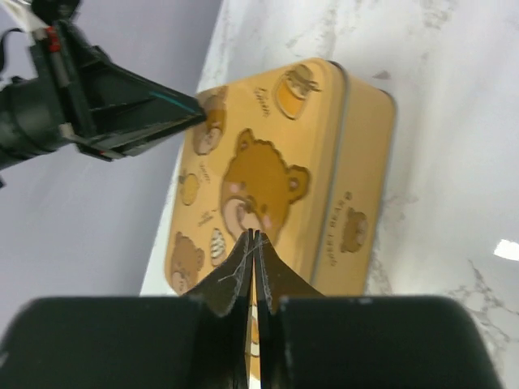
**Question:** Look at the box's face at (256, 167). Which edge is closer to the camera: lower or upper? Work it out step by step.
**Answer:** Normal (right, down, forward): [-0.80, -0.11, -0.60]
Result: The lower edge.

